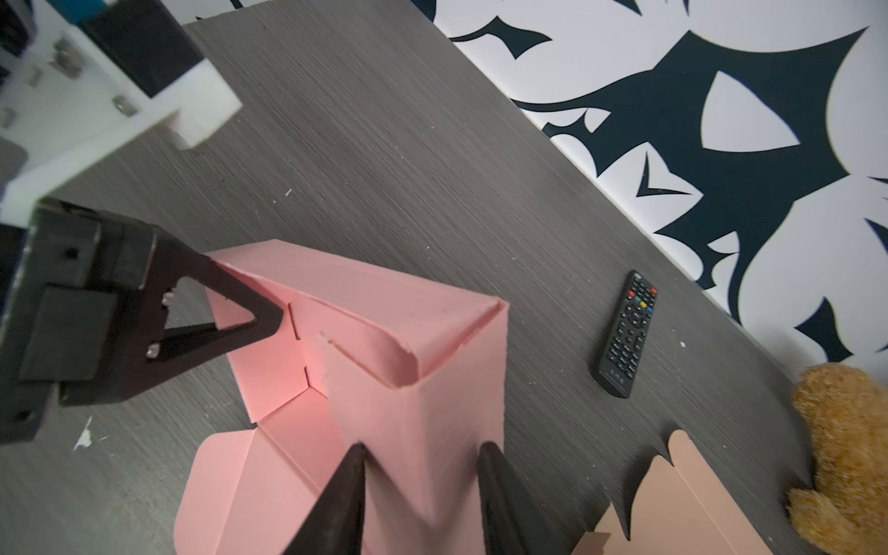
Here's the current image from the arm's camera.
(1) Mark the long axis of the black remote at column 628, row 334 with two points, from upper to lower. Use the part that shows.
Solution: column 647, row 273 and column 610, row 394
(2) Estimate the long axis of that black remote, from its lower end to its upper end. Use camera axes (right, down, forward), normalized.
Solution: [0.55, -0.61, 0.57]
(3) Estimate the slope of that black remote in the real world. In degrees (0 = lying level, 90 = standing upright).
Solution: 5 deg
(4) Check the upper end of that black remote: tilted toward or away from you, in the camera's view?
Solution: Away from me
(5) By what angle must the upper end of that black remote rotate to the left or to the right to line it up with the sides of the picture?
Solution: Turn it to the left by 17 deg
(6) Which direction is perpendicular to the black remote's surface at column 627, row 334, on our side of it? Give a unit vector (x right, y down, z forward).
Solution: [0.35, -0.45, -0.82]
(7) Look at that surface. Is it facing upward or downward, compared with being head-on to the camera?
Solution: Upward
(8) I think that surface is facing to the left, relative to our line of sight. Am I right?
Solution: Nope
